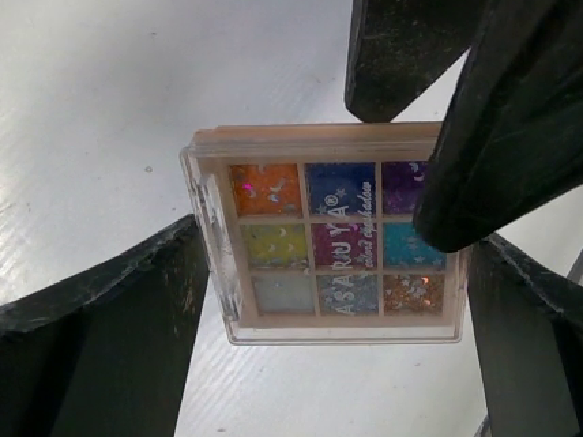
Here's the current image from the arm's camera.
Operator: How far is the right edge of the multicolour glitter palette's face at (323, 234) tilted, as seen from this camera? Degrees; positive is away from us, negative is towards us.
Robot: -4
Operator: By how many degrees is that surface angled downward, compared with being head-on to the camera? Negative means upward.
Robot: 38
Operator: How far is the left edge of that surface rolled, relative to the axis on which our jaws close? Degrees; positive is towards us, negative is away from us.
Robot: 1
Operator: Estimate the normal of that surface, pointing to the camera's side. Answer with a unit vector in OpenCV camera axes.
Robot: x=-0.10, y=0.59, z=-0.80
